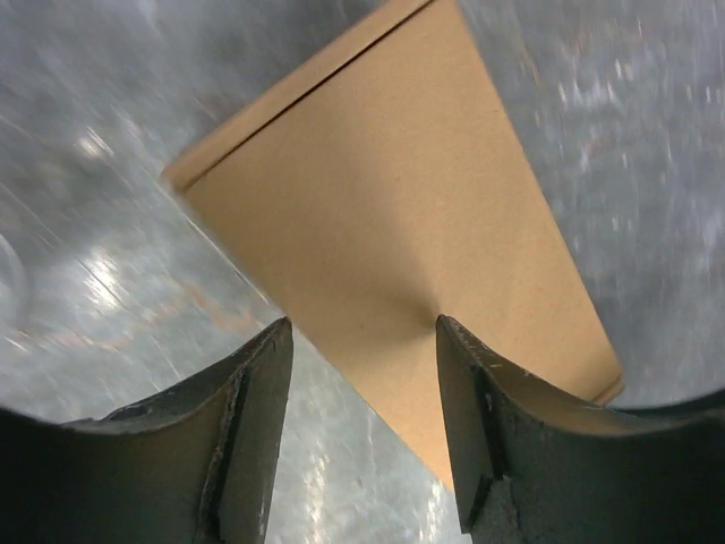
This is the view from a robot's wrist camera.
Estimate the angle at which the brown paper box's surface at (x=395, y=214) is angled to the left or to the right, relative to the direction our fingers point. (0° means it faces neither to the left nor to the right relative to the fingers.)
right by 20°
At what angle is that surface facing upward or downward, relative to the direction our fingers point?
up by 31°
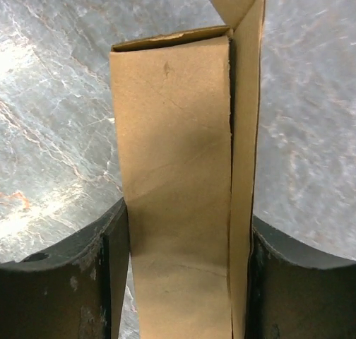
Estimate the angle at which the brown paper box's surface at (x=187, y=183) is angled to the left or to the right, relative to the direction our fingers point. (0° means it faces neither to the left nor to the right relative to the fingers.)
left by 11°
